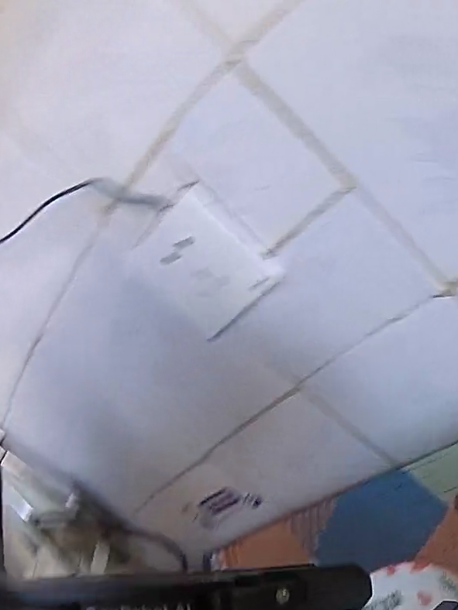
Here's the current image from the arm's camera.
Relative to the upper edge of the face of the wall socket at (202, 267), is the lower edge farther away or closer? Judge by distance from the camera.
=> Farther away
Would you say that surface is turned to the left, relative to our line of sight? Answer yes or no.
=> Yes
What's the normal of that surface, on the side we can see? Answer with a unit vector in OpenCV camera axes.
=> (-0.36, 0.58, -0.73)
